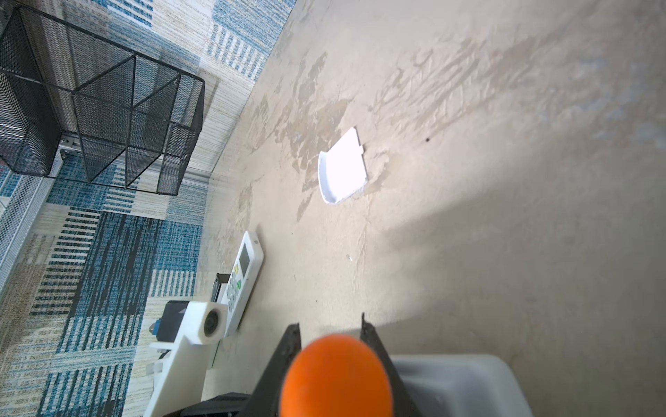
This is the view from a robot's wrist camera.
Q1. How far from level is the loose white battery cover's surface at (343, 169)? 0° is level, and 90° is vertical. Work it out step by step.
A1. Normal (right, down, forward): x=-0.75, y=-0.19, z=-0.63
Up: x=-0.79, y=-0.18, z=-0.59
Result: 3 degrees.

